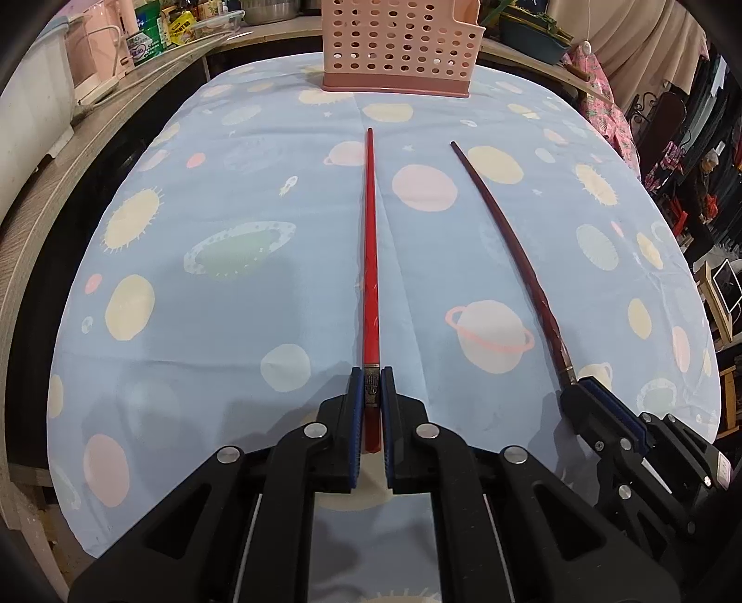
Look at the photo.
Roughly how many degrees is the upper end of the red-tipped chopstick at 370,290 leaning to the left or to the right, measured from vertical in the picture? 0 degrees.
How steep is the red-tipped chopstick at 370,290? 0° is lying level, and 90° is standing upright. 1 degree.
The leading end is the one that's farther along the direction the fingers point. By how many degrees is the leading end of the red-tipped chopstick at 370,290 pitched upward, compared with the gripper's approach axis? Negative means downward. 47
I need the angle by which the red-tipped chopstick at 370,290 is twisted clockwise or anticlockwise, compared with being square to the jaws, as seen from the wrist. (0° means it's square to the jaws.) Anticlockwise by 1 degree.
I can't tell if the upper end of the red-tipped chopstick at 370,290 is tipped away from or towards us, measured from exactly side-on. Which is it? Away.
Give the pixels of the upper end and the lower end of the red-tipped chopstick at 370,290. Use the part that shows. 369,128 and 371,452
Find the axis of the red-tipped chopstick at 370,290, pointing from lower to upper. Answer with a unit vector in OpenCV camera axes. x=-0.01, y=-0.89, z=0.45
